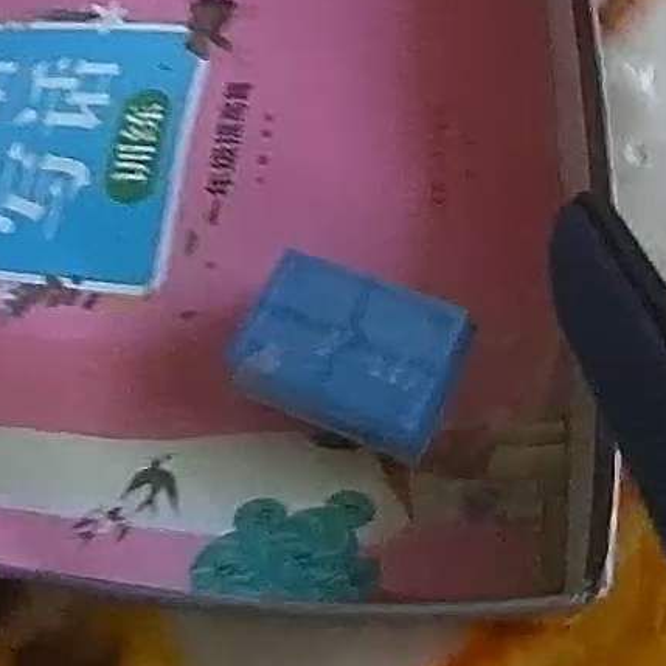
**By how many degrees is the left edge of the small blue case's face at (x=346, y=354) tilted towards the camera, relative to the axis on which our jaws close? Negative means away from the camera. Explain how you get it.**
Normal (right, down, forward): [-0.11, -0.35, -0.93]
Line between the fingertips: [1.00, -0.01, 0.09]
Result: -11

